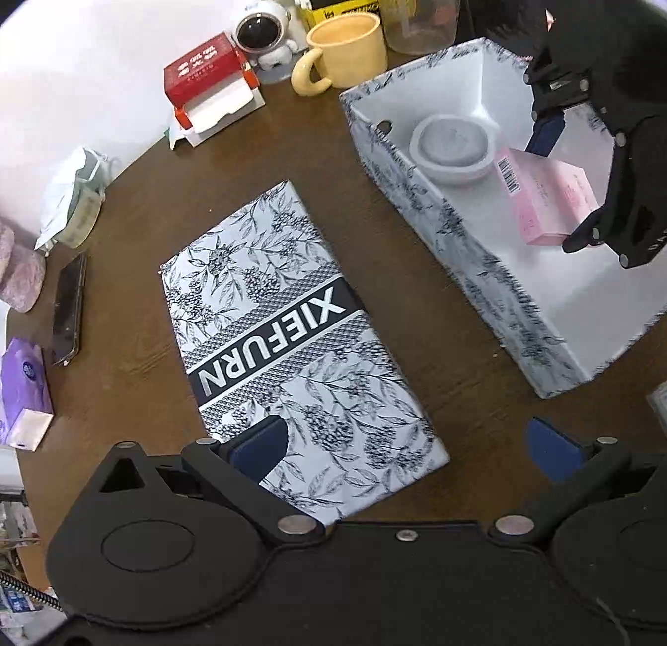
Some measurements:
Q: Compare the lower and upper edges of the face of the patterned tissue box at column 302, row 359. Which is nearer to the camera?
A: lower
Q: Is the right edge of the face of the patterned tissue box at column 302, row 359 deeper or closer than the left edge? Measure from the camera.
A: closer
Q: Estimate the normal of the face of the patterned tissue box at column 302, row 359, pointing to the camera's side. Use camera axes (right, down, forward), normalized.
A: [-0.29, -0.29, -0.91]
